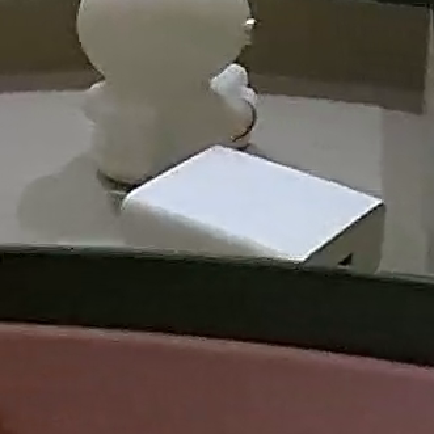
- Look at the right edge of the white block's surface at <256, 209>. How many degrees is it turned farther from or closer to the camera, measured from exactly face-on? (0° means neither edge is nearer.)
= 1° closer to the camera
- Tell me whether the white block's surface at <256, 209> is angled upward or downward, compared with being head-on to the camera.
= upward
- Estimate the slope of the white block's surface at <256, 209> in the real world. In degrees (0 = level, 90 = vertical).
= 3°
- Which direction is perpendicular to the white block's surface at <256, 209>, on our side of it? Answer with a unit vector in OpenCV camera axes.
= (-0.04, -0.85, -0.52)
